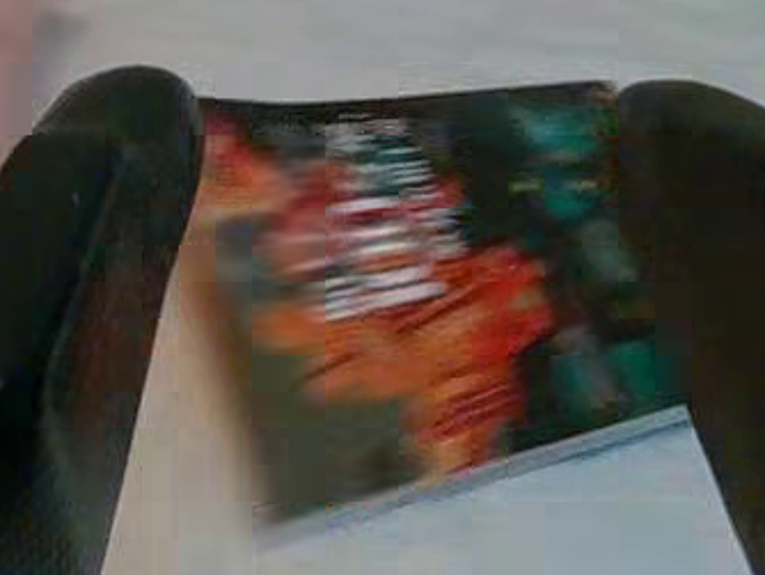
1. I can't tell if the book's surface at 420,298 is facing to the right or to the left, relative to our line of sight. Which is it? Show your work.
Normal (right, down, forward): (0.22, -0.63, -0.74)
Result: right
